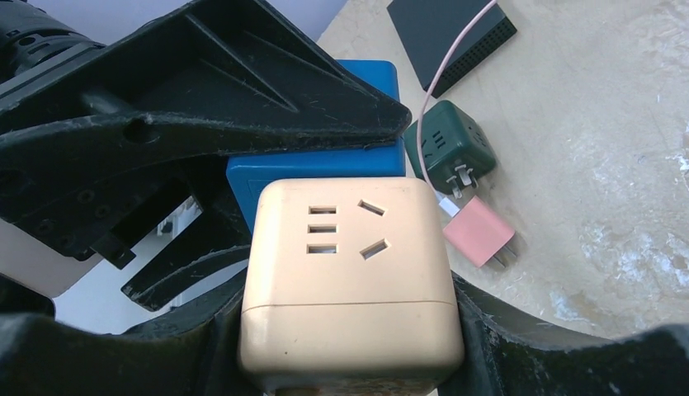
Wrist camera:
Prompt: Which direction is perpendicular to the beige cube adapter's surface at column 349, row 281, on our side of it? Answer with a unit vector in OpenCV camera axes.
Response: [0.00, -0.56, -0.83]

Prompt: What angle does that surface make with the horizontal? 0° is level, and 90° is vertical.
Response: 49 degrees

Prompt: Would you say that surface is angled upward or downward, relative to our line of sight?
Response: upward

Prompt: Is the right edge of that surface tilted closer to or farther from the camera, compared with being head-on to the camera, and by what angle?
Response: farther from the camera by 1 degree

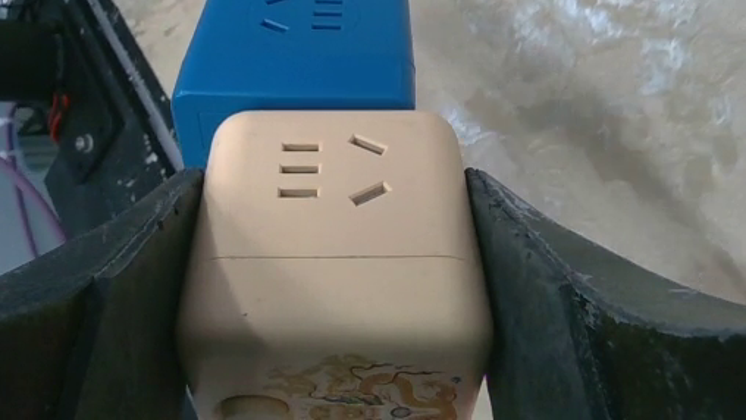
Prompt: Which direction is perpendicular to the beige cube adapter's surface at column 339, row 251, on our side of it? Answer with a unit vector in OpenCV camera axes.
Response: [0.03, -0.57, -0.82]

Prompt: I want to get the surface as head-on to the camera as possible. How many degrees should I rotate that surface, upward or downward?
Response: turn it downward by 32 degrees

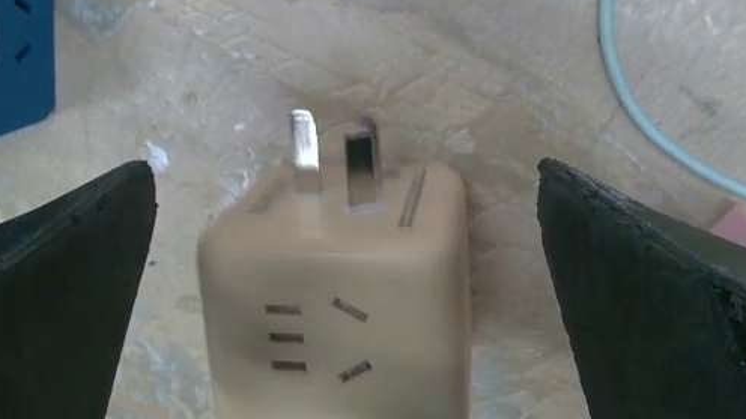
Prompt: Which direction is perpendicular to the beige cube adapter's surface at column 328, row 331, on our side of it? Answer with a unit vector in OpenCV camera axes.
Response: [-0.16, 0.35, -0.92]

